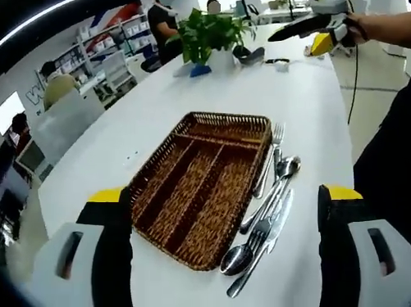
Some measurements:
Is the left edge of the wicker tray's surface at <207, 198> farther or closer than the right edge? farther
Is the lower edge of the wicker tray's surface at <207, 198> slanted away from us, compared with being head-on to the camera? no
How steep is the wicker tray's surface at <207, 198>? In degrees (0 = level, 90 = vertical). 1 degree
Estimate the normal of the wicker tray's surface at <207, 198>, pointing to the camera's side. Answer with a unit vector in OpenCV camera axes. x=-0.31, y=-0.64, z=-0.71
